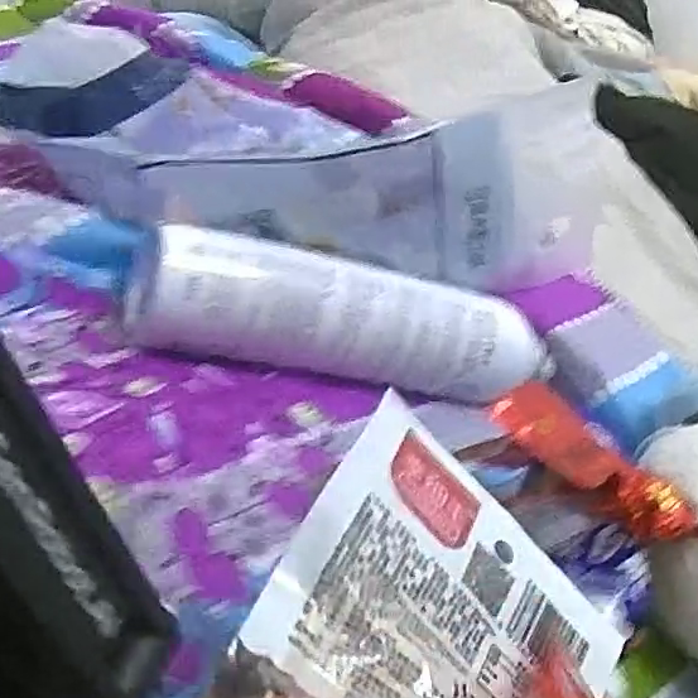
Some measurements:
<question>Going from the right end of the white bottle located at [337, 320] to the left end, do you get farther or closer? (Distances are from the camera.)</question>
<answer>Closer.</answer>
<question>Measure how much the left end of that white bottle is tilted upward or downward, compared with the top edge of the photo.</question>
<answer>12 degrees up.</answer>
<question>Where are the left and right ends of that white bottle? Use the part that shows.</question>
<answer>[128, 282] and [543, 372]</answer>
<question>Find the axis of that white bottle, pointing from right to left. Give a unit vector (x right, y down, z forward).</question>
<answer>(-0.87, -0.20, -0.46)</answer>
